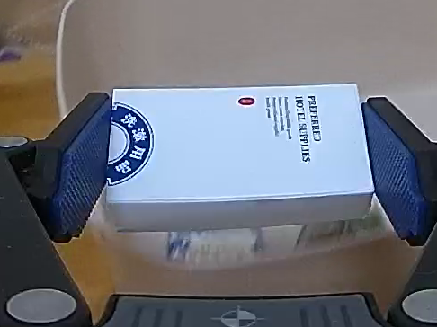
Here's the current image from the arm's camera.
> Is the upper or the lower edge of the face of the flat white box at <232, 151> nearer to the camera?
The lower edge.
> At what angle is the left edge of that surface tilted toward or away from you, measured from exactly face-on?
Away from me by 2 deg.
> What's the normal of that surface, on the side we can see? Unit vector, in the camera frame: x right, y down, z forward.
(-0.05, -0.41, -0.91)
